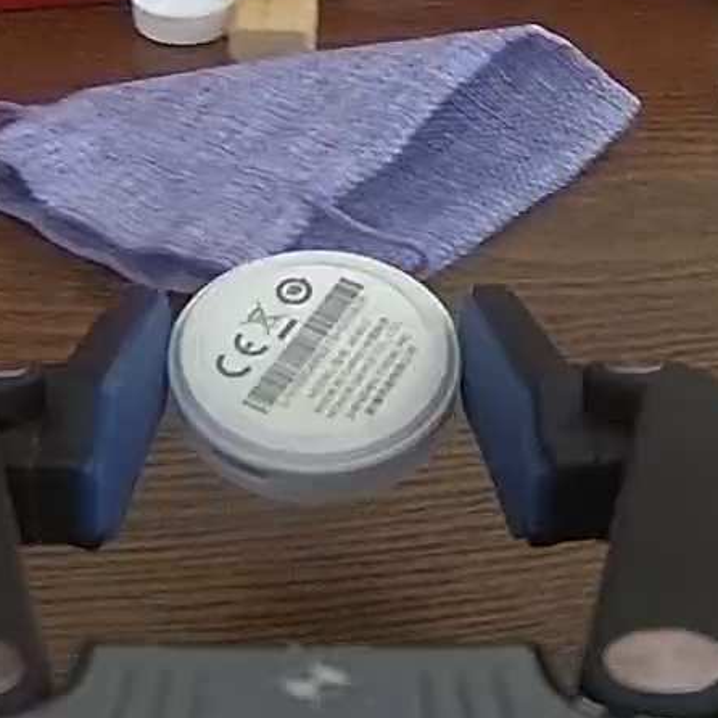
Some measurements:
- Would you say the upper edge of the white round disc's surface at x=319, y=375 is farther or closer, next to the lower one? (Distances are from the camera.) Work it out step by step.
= Normal (right, down, forward): [-0.02, -0.64, -0.77]
Result: Farther.
